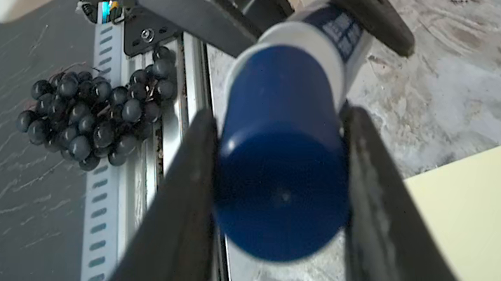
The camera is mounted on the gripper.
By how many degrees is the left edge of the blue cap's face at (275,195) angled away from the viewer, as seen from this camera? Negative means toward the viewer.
3
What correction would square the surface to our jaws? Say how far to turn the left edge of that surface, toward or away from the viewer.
Turn it toward the viewer by 3°.
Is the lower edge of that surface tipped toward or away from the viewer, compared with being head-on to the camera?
Away from the viewer.
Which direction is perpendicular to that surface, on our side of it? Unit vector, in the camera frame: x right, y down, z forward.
[-0.09, 0.54, -0.84]
